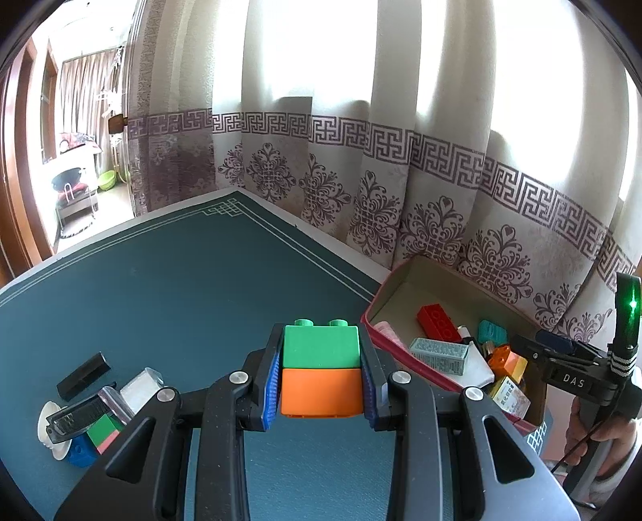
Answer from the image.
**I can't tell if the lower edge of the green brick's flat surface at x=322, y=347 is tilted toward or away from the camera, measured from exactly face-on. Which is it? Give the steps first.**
Normal (right, down, forward): (0.01, -0.72, -0.69)
Result: Toward the camera.

